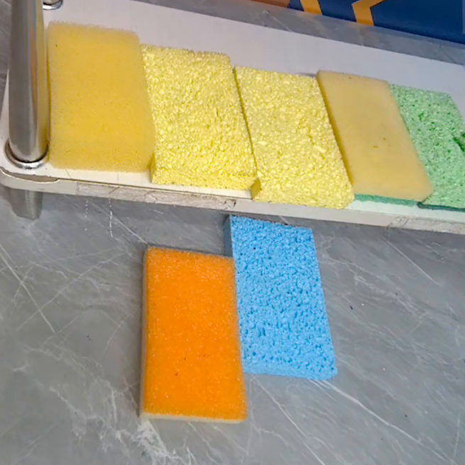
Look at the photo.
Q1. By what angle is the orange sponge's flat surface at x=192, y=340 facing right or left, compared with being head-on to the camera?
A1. 19 deg right

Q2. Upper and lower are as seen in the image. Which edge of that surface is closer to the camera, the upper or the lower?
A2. the lower edge

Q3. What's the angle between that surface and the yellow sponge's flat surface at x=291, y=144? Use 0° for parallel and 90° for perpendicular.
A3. 1 deg

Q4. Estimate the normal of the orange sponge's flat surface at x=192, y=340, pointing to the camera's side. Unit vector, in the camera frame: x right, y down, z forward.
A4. [0.37, -0.51, -0.77]

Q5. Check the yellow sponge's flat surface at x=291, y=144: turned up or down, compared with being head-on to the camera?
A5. up

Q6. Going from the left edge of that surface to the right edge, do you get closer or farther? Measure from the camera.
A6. farther

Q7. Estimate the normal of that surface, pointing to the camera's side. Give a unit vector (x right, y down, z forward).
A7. [0.36, -0.52, -0.78]

